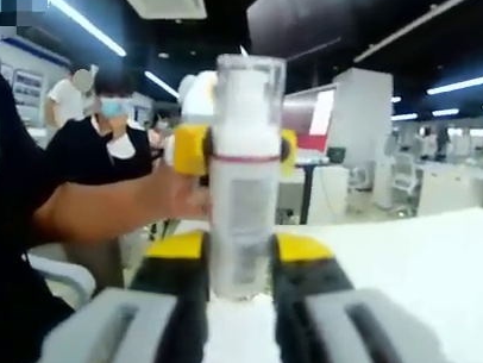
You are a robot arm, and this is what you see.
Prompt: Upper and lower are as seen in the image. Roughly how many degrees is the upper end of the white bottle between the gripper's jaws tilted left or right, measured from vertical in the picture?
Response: right by 3°

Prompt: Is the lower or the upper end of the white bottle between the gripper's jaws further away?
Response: lower

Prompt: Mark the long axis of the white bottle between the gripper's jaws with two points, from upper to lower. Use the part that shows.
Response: [249, 56] and [237, 299]

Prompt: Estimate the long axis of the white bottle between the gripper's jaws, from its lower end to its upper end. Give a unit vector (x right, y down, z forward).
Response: x=0.05, y=-0.96, z=-0.28

